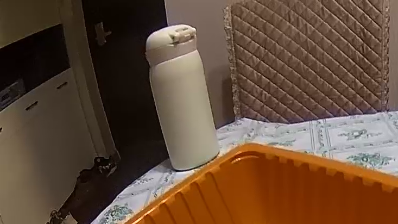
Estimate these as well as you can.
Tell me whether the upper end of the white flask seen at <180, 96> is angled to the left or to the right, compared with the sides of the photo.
To the left
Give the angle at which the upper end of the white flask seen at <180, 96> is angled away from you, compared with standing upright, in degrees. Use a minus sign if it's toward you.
0
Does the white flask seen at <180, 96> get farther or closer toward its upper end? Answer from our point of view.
Closer
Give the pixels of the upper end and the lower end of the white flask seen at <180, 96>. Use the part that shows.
<169, 25> and <197, 167>
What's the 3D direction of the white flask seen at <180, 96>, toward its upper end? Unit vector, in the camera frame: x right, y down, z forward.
x=-0.25, y=-0.94, z=-0.24
